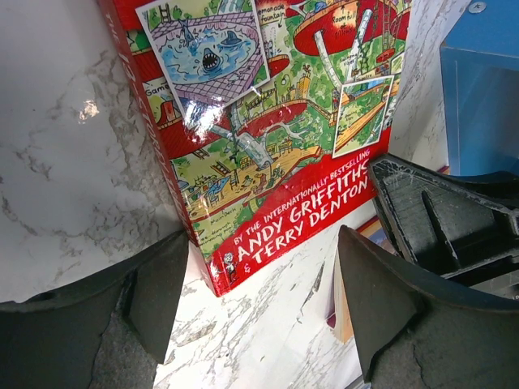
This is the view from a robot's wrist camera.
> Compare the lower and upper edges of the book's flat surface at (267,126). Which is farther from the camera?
lower
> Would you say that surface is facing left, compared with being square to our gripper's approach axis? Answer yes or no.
no
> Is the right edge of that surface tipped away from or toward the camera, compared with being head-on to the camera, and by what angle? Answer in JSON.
{"direction": "away", "degrees": 40}
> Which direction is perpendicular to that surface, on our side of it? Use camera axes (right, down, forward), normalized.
x=0.59, y=0.47, z=-0.66
